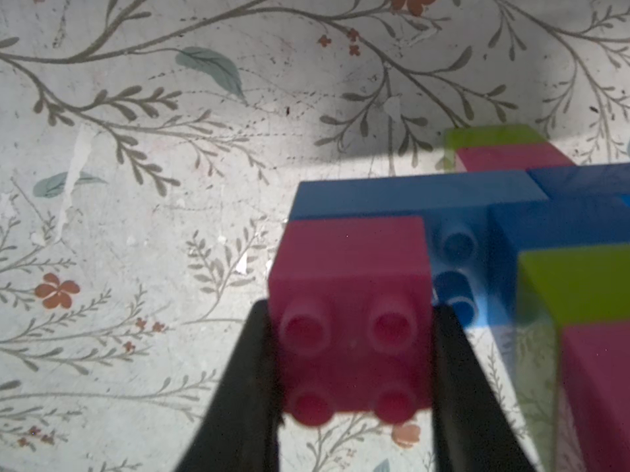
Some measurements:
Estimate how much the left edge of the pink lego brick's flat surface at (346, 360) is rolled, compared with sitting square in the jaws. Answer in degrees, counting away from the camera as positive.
-1
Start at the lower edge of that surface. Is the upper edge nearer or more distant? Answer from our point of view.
Nearer
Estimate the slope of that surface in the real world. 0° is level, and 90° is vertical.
5°
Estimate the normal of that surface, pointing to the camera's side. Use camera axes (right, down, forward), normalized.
[-0.12, 0.41, -0.91]
